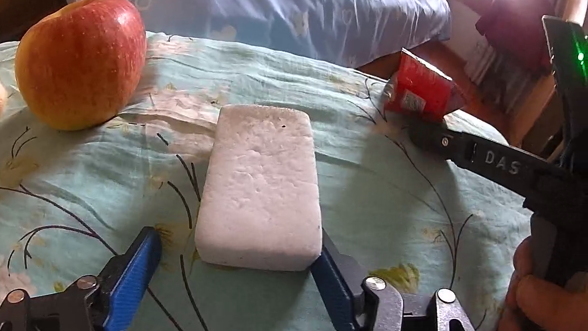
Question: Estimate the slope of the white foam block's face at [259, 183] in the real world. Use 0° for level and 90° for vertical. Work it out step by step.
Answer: Normal (right, down, forward): (0.22, -0.55, -0.80)
Up: (0.25, -0.59, -0.77)
Result: 3°

